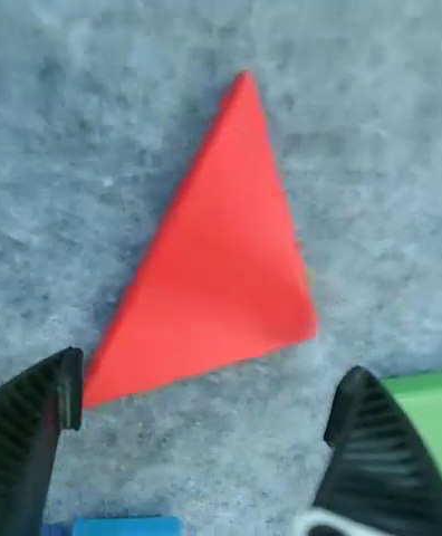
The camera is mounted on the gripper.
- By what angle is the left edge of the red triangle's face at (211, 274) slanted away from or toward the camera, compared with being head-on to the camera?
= 10° toward
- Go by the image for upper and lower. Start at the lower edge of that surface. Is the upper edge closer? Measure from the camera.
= yep
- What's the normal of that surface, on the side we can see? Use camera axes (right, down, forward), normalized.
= x=0.17, y=0.36, z=-0.92
